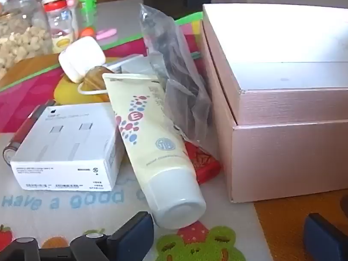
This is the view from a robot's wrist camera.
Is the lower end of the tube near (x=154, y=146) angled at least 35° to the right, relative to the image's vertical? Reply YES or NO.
NO
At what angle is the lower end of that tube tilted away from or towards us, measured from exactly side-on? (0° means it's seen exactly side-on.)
Towards us by 44°.
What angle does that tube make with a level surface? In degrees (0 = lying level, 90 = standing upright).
11°.
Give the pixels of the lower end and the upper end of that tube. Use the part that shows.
(x=185, y=226) and (x=126, y=65)
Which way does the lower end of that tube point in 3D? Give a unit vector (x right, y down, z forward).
(0.31, 0.69, -0.66)
